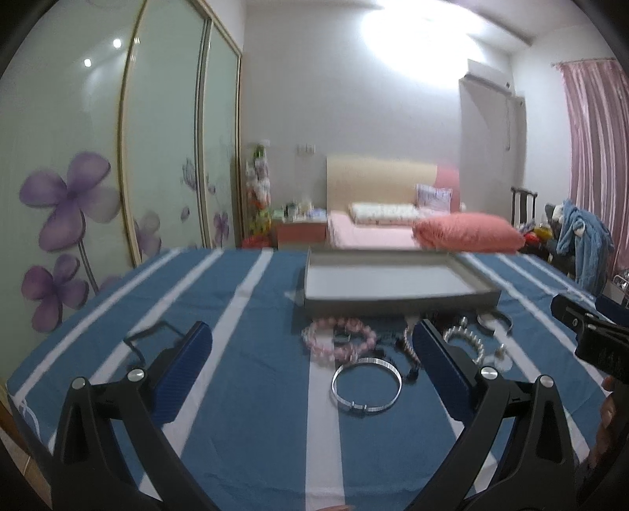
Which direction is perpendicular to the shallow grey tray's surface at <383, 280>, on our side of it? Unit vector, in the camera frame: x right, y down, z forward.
[0.01, -0.93, -0.36]
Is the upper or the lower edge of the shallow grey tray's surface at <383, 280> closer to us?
lower
